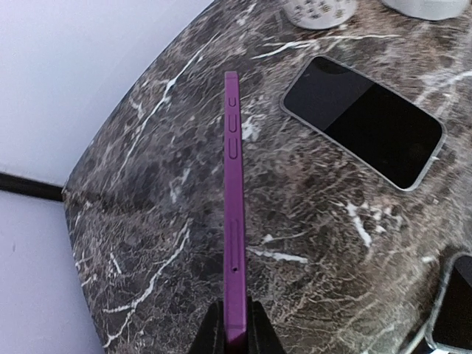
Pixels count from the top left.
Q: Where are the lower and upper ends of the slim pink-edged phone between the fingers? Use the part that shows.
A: column 235, row 347 and column 232, row 71
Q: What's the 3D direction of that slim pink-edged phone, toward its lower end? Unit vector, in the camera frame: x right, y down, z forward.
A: x=0.01, y=0.87, z=-0.50
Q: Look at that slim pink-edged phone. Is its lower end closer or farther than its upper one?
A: Closer.
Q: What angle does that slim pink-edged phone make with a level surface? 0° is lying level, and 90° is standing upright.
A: 13°.
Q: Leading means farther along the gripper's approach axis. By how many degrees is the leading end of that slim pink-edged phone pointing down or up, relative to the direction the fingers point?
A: Up by 36°.
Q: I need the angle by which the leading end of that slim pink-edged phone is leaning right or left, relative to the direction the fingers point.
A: Right by 1°.
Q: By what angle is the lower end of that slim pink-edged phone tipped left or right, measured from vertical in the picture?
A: Right by 1°.
